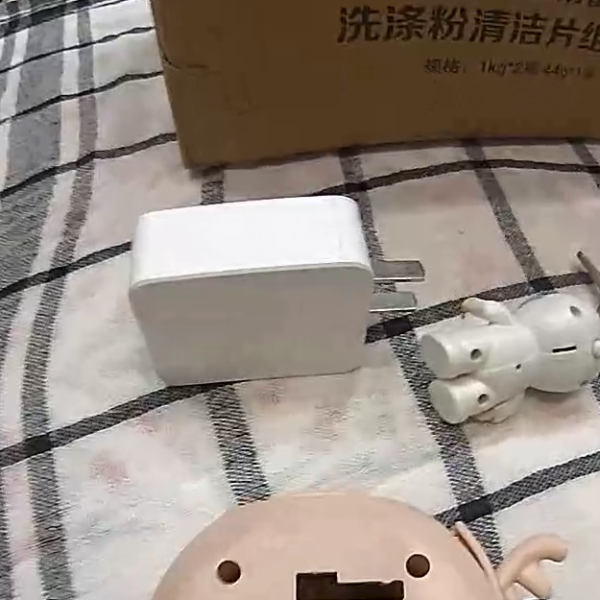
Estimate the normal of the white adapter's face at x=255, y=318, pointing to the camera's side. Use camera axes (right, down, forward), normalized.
(0.10, 0.76, -0.64)
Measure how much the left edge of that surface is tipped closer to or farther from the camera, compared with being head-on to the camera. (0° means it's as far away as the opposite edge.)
closer to the camera by 6°
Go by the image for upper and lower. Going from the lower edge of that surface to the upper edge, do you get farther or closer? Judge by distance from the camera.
closer
